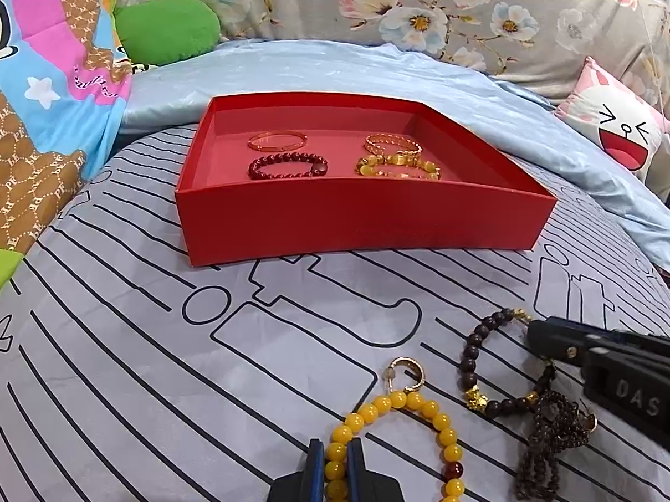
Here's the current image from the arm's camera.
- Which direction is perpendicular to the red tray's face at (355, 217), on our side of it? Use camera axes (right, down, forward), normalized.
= (0.23, 0.64, -0.74)
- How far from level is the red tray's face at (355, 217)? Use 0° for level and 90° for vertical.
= 89 deg.
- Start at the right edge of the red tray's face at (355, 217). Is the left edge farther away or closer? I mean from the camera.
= Closer.
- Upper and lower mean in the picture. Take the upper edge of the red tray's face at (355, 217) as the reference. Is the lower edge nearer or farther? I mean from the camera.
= Farther.
